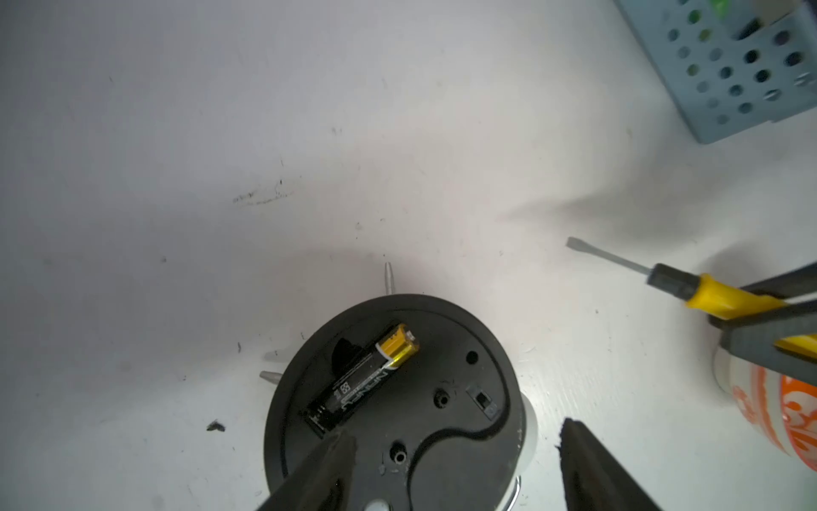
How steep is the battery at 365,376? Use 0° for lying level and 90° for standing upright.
6 deg

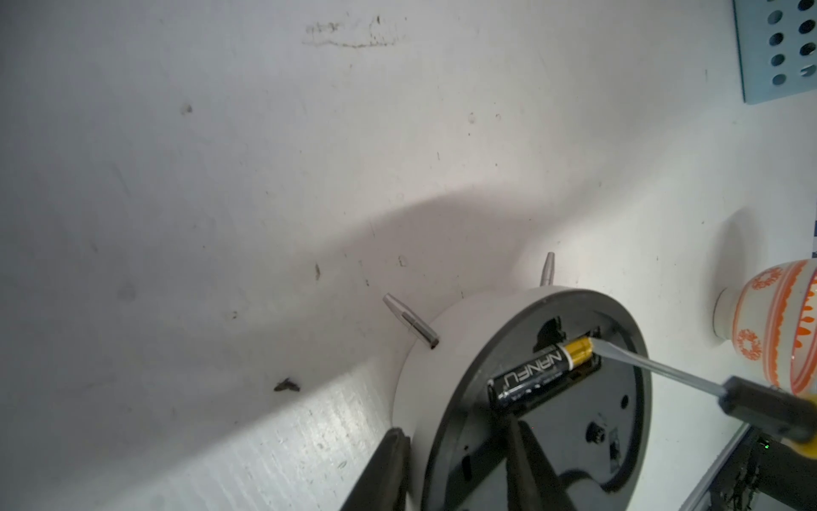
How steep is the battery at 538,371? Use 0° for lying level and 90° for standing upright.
3 deg

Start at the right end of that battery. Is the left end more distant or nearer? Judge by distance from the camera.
nearer

